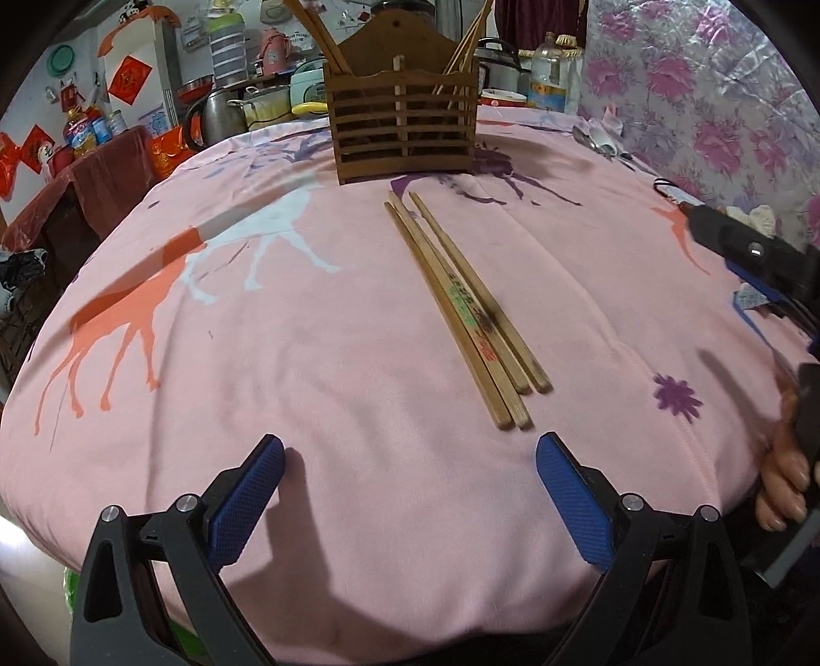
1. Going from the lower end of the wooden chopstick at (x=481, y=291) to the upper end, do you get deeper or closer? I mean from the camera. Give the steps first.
Ends: upper (x=409, y=193); lower (x=545, y=393)
Axis, lower to upper (right, down, forward): (-0.27, -0.70, 0.66)
Result: deeper
